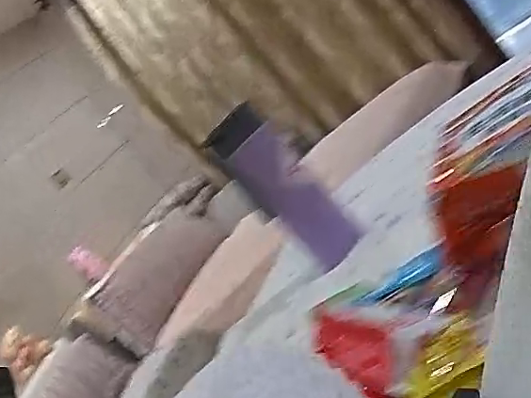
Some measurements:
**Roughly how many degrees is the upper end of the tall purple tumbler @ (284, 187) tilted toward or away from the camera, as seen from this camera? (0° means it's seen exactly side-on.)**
Toward by 6°.

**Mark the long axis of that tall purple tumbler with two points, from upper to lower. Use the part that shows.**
(223, 119) and (347, 254)

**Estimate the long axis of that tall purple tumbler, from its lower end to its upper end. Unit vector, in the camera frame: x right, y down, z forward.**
x=-0.70, y=-0.71, z=-0.10

